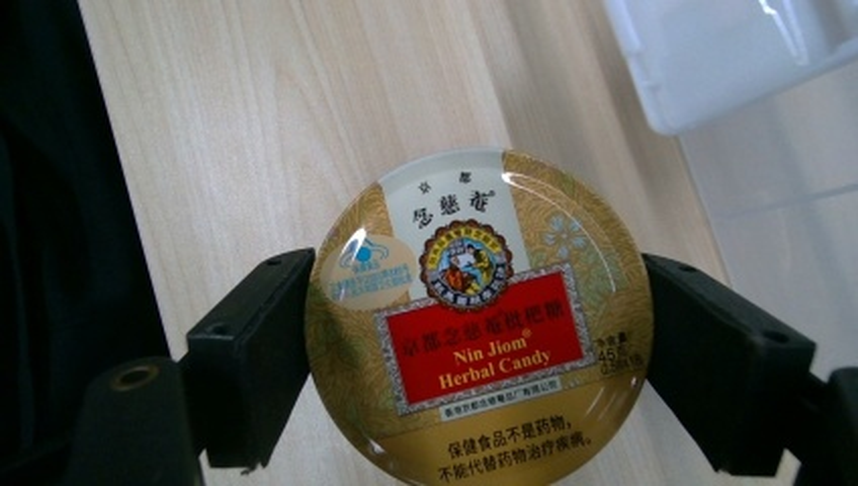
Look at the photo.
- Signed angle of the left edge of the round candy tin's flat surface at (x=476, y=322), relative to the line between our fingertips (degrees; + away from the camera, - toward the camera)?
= 0
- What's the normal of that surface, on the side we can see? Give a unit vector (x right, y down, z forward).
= x=0.01, y=-0.04, z=-1.00
